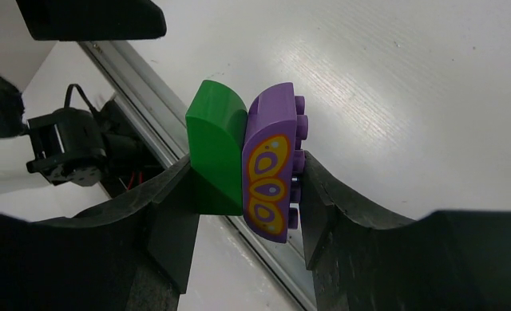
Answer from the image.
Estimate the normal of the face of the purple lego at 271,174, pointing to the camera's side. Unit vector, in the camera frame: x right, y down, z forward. [-0.09, 0.53, -0.84]
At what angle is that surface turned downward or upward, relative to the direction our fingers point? 24° upward.
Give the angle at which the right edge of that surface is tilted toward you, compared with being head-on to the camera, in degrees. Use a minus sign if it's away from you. 3
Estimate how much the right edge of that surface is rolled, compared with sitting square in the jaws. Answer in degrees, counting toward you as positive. 4
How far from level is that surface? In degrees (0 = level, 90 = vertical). 38°.
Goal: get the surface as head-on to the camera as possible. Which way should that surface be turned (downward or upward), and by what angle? Turn it 36° upward.
